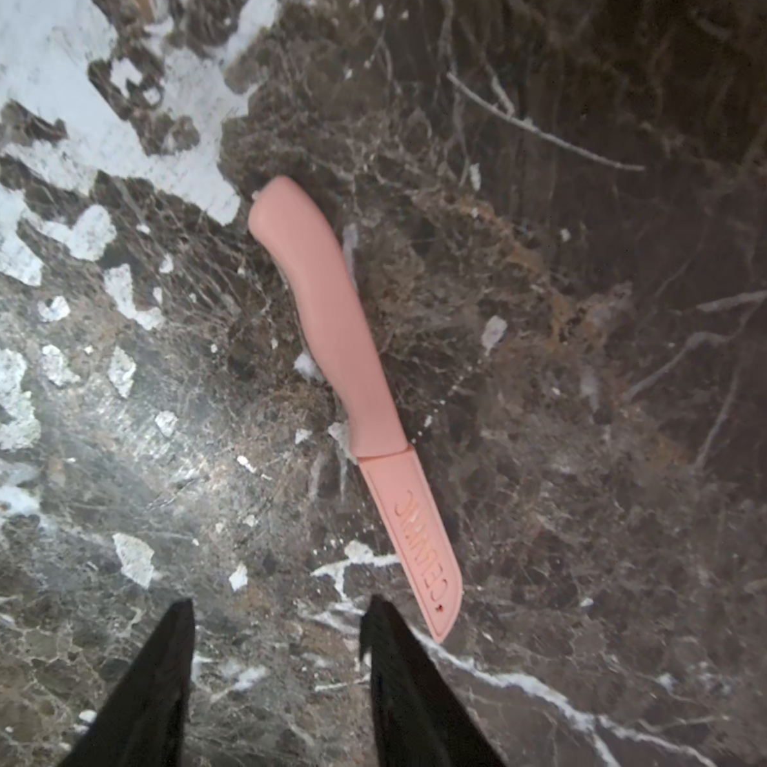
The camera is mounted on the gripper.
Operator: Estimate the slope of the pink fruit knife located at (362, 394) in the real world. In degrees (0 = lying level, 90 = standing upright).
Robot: 1°
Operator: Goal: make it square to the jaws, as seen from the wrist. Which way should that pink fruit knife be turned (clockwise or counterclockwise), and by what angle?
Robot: turn it 25° CW
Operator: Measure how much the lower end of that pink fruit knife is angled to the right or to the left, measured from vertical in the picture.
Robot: 22° right
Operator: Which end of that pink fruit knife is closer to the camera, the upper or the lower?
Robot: upper
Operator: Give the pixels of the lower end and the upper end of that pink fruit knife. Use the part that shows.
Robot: (458, 635) and (275, 177)
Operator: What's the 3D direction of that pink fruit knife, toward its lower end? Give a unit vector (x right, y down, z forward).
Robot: x=0.33, y=0.84, z=0.43
